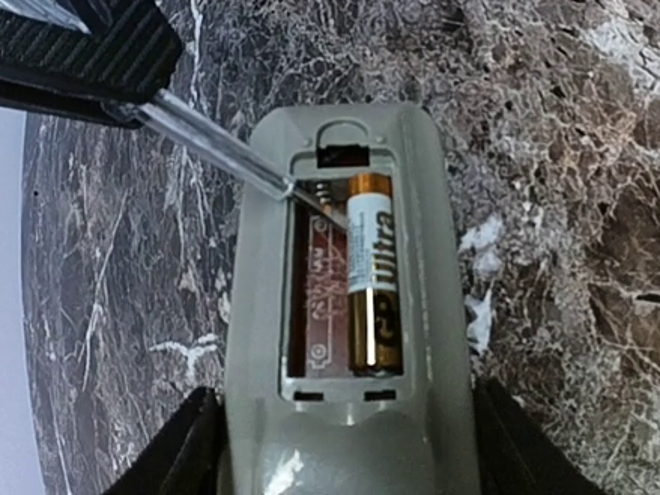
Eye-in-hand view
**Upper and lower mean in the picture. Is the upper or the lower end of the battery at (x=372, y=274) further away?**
Upper

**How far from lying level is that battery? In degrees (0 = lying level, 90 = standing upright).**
17°

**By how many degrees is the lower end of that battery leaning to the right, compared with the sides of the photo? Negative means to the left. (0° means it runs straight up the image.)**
2

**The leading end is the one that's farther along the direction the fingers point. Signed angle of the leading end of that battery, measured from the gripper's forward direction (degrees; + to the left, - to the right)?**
0

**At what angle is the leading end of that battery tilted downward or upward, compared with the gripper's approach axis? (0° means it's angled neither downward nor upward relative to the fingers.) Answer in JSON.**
{"direction": "up", "degrees": 28}

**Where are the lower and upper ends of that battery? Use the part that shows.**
(x=376, y=375) and (x=368, y=173)

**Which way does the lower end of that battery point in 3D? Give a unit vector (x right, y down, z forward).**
[0.00, 0.90, -0.43]

